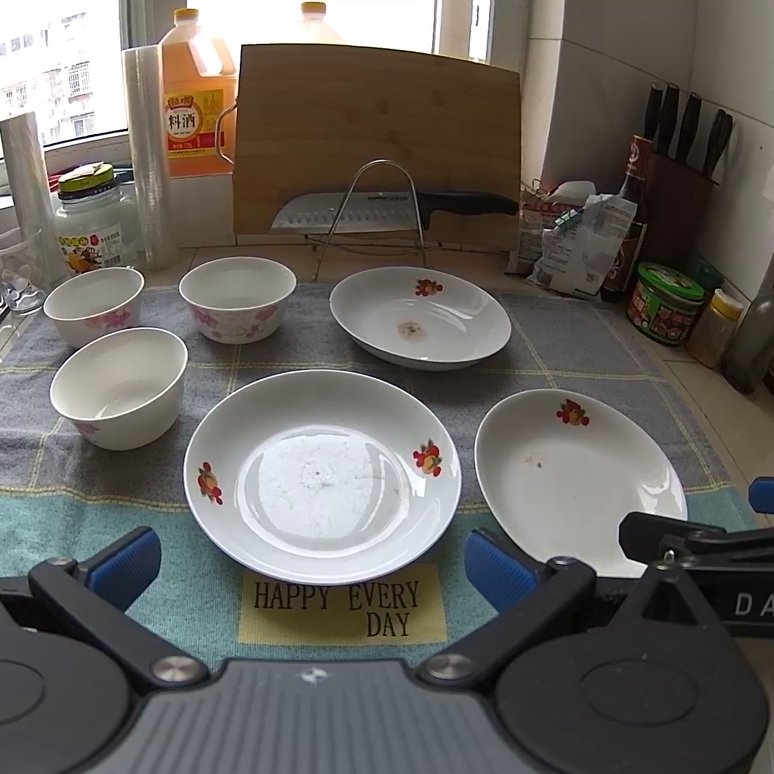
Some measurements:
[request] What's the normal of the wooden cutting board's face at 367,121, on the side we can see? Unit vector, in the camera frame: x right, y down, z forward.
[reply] x=0.17, y=0.30, z=-0.94
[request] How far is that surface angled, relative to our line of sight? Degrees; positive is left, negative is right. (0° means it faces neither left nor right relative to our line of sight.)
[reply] -8
